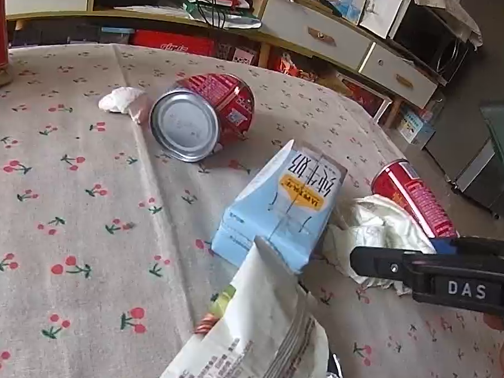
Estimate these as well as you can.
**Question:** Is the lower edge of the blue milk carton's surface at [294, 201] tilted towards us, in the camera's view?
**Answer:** yes

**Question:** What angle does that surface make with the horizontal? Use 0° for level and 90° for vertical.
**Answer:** 2°

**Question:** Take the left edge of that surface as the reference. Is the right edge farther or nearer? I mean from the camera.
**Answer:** farther

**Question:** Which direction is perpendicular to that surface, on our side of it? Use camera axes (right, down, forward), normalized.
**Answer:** [0.36, -0.72, -0.60]

